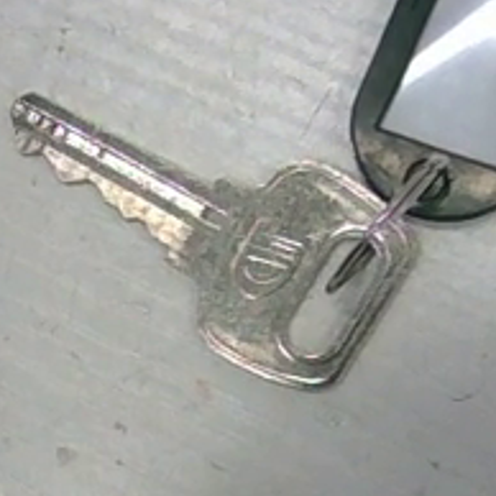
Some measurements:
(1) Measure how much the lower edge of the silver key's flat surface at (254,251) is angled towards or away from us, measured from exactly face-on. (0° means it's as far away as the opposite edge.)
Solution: 2° towards
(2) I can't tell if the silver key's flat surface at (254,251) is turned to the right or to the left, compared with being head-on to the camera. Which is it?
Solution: left
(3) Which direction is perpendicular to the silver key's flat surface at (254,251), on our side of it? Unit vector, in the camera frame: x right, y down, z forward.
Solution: [-0.19, -0.04, -0.98]
